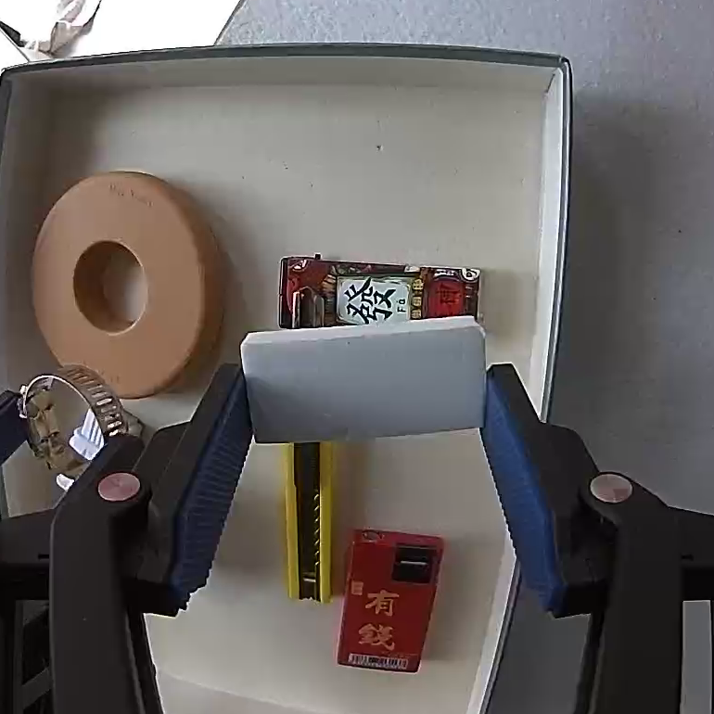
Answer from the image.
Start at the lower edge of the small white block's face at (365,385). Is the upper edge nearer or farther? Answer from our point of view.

nearer

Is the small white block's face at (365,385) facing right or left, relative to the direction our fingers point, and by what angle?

0 deg

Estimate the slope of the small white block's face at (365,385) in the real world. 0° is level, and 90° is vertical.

10 deg

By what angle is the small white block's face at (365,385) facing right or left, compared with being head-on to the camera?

0 deg

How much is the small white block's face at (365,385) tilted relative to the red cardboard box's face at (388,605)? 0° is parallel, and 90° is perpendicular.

7 deg

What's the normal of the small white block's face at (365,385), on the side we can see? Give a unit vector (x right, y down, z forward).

(-0.02, 0.30, -0.95)

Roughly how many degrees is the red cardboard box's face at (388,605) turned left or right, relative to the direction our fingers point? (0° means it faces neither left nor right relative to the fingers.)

6 deg left

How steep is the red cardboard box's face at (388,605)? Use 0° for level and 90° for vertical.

3 deg

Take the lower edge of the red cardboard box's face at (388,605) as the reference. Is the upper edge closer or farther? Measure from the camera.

closer

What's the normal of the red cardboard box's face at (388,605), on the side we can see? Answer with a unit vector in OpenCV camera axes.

(-0.12, 0.22, -0.97)

